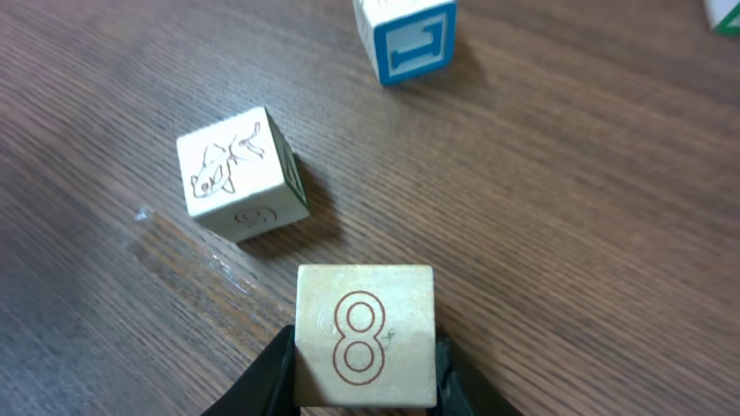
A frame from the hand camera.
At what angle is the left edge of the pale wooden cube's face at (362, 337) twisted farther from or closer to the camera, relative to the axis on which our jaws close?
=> Farther from the camera by 2 degrees
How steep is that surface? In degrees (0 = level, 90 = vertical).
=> 8 degrees
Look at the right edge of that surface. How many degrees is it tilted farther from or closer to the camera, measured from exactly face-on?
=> Closer to the camera by 3 degrees
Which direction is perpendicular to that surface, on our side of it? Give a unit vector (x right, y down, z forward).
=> (-0.03, -0.26, -0.97)
